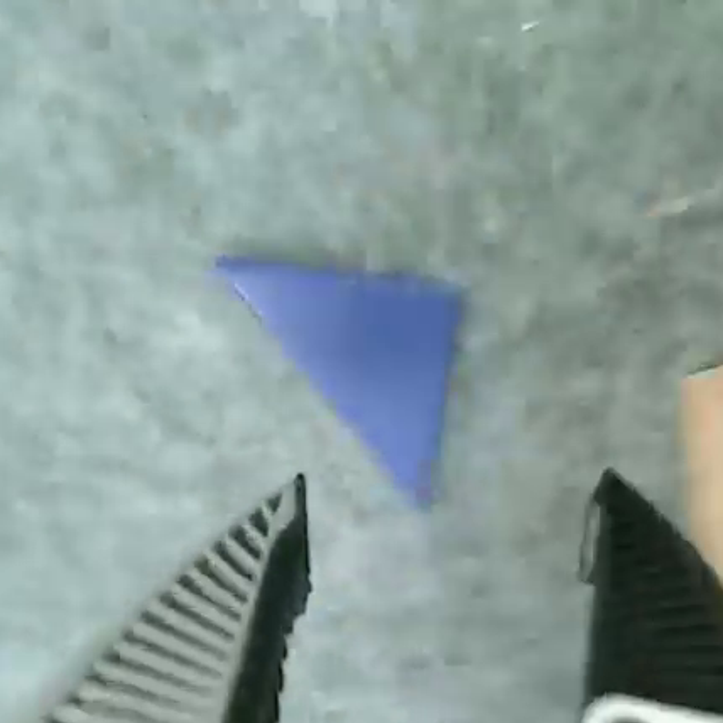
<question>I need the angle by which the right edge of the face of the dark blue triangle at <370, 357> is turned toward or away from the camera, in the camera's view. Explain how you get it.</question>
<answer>Normal (right, down, forward): [-0.02, 0.28, -0.96]
Result: 0 deg</answer>
